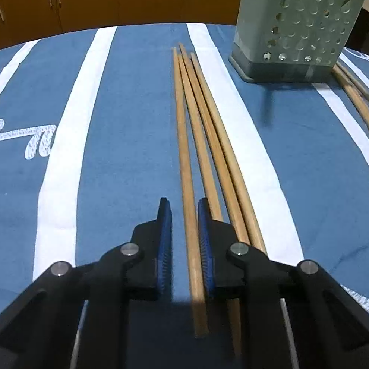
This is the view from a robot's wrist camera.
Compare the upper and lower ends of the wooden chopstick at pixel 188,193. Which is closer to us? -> the lower end
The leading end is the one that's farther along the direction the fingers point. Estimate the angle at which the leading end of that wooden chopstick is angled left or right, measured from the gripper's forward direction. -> 5 degrees left
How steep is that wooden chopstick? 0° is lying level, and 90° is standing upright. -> 1 degree
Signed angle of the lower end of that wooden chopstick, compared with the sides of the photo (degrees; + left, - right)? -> -5
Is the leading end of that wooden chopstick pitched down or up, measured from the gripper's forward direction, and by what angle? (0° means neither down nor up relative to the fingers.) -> 36 degrees up
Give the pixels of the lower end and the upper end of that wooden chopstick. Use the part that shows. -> 201,336 and 175,48
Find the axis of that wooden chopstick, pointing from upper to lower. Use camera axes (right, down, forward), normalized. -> [0.07, 0.86, -0.51]
